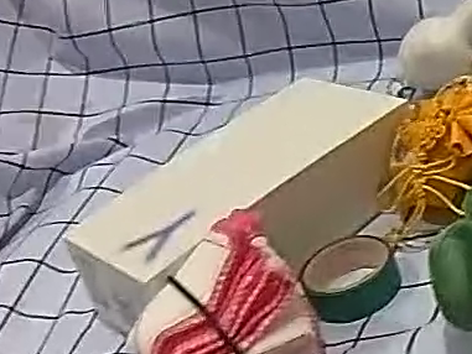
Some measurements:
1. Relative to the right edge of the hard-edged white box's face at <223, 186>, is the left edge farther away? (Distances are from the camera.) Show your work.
Normal (right, down, forward): [-0.30, -0.85, -0.44]
Result: yep
